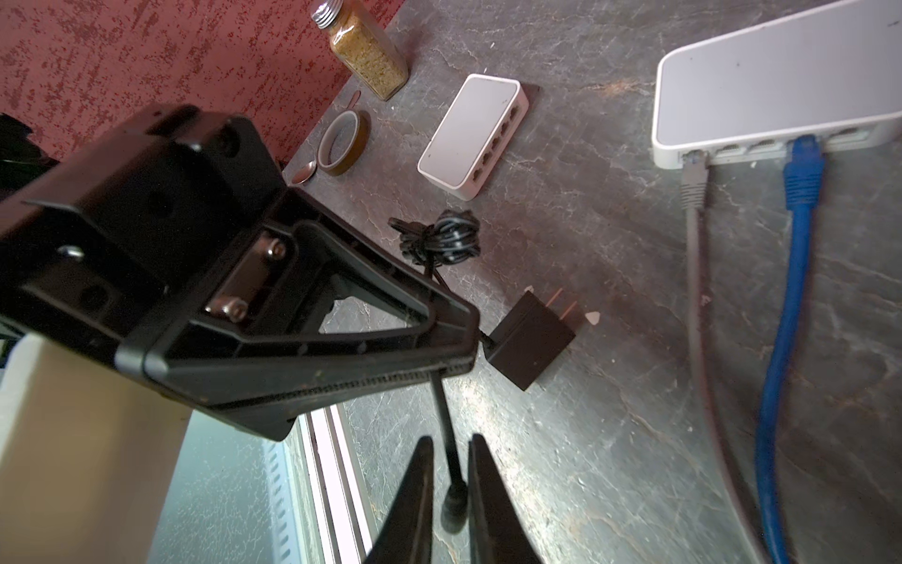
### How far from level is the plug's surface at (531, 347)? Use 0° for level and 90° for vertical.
45 degrees.

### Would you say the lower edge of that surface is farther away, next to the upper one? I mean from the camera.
Yep.

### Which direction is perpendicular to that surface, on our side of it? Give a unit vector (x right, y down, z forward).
(0.02, 0.23, -0.97)

